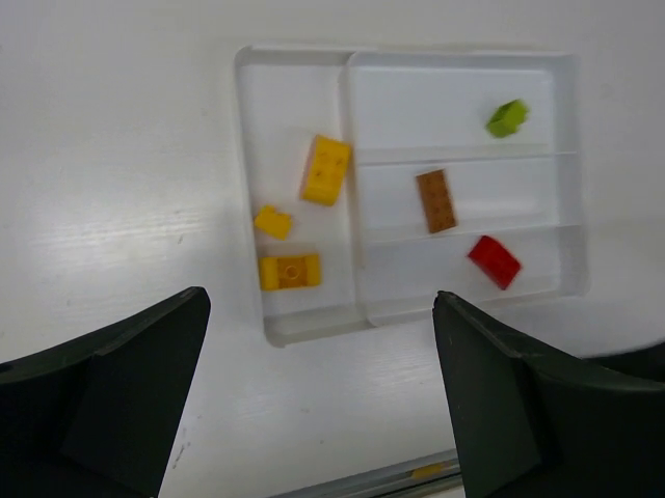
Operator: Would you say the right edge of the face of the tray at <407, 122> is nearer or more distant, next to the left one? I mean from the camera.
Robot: More distant
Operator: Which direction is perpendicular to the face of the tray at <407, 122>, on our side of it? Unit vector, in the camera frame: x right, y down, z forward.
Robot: x=0.26, y=0.04, z=-0.97
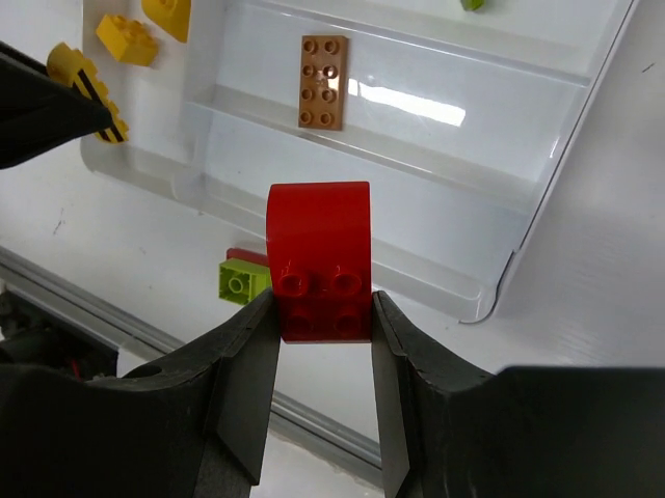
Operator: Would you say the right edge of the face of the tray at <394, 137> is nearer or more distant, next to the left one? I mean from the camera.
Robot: Nearer
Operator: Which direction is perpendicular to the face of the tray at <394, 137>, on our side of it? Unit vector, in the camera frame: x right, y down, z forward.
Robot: x=-0.39, y=0.26, z=-0.88
